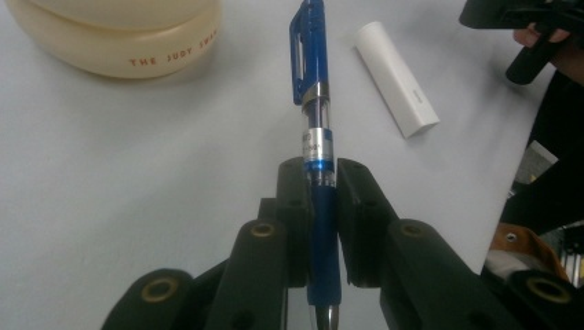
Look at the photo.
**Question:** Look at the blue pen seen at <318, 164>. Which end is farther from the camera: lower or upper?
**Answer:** The upper end.

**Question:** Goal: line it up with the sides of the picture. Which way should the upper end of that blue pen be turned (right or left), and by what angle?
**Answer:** Turn it right by 4 degrees.

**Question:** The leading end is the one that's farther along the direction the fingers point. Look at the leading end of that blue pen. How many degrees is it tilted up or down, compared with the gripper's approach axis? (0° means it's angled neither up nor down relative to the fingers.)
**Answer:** Up by 56 degrees.

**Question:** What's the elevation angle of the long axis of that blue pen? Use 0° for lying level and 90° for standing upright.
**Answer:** 8 degrees.

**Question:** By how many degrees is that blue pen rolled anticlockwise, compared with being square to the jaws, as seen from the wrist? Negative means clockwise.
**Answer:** 3

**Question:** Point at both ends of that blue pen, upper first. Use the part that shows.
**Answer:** <306, 0> and <330, 329>

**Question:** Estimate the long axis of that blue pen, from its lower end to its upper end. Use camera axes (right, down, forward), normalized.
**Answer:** [-0.05, -0.96, 0.29]

